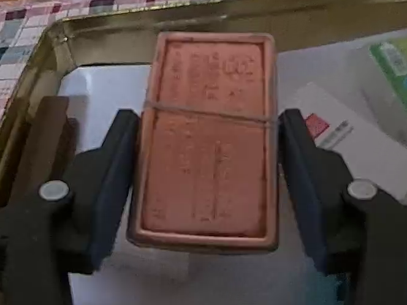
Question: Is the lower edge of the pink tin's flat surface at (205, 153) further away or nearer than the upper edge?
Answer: nearer

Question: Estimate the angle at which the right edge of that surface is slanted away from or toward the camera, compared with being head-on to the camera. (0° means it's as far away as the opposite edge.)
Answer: 1° toward

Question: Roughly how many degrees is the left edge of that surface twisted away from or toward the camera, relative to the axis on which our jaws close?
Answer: 1° away

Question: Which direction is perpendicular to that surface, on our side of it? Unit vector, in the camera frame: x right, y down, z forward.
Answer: (-0.02, -0.33, -0.94)

